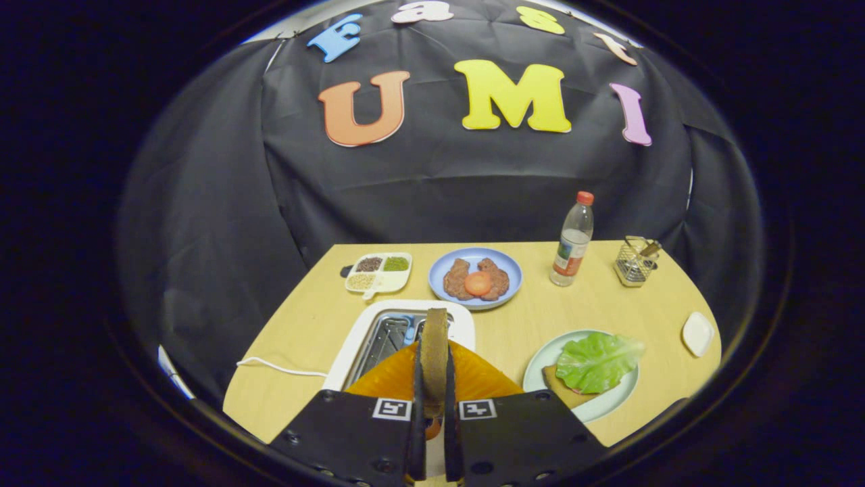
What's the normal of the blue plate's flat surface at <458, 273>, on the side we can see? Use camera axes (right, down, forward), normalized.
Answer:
[-0.15, -0.82, -0.55]
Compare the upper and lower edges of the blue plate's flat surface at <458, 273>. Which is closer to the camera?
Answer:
the lower edge
